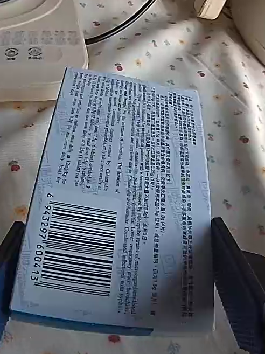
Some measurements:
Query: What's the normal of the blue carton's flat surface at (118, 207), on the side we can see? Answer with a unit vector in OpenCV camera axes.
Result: [0.25, -0.52, -0.82]
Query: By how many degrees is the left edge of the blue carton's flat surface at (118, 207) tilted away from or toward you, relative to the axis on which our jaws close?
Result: Toward me by 11°
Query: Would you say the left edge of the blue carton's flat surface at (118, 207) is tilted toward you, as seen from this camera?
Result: Yes
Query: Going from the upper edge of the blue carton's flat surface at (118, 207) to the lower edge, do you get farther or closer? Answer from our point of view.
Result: Closer
